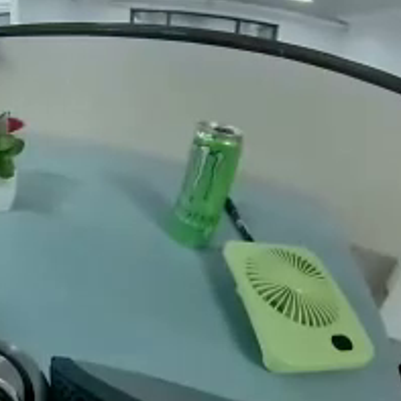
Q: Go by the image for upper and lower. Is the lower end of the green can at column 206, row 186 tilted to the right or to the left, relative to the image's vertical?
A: left
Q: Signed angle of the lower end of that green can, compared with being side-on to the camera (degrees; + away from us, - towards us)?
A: 22
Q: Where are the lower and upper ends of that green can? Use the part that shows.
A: column 186, row 245 and column 222, row 124
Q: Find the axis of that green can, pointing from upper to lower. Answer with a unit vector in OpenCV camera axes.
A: [-0.28, 0.87, 0.40]
